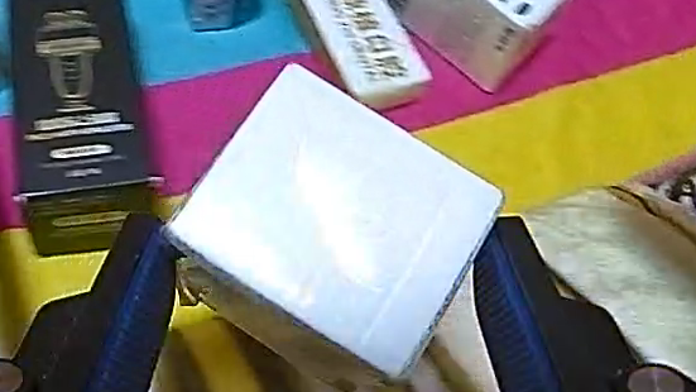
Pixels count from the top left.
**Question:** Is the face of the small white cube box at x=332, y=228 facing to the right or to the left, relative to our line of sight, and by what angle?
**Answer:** 5° right.

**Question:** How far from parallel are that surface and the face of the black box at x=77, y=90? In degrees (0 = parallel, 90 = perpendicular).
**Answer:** 12°.

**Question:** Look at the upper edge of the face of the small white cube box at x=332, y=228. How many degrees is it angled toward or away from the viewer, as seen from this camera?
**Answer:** 15° away.

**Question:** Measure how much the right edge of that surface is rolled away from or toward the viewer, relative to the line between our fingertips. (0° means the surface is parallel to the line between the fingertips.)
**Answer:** 3° away.

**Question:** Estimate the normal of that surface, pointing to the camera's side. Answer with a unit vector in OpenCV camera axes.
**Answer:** (0.11, -0.29, -0.95)

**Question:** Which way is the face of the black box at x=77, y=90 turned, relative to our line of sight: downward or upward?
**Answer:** Up.

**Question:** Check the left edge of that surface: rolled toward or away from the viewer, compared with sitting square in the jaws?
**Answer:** Toward.

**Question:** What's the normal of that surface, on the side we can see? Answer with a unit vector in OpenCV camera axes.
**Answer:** (0.21, -0.46, -0.86)

